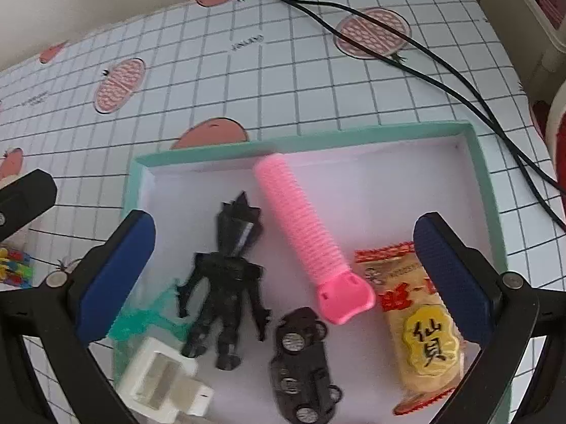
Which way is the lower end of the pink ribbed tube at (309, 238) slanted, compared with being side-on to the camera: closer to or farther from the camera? closer
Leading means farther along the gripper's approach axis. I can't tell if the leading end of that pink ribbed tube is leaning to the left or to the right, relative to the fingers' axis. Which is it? left
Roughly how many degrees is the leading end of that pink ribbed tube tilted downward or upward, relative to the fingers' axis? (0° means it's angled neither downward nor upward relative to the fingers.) 35 deg up
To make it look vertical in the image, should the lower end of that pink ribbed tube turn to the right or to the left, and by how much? turn it 29 deg left
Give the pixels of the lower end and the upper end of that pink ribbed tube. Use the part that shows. (355, 317) and (265, 156)
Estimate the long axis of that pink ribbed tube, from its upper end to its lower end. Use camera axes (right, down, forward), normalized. (0.43, 0.83, -0.36)
